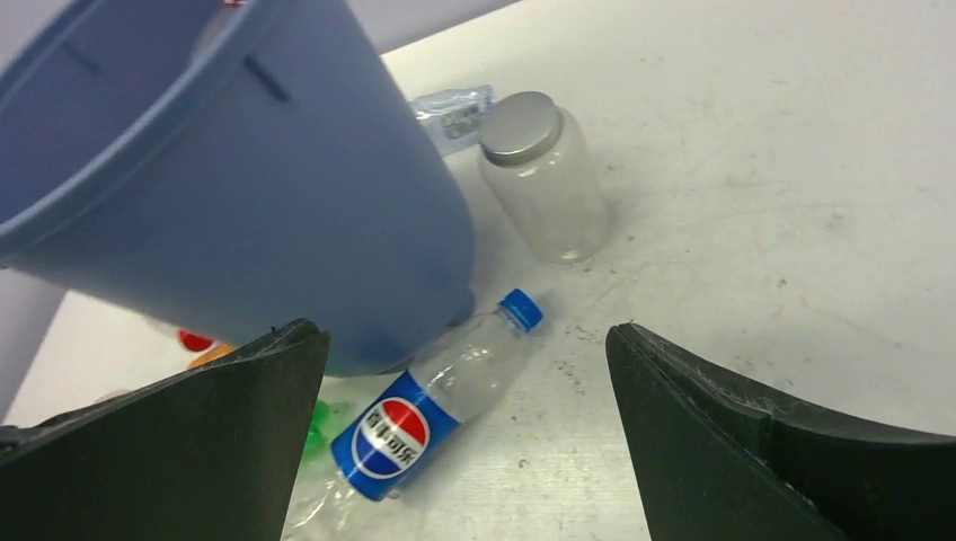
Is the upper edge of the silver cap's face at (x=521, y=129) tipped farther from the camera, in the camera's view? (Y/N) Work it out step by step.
Normal (right, down, forward): x=-0.41, y=-0.44, z=-0.80
Result: Y
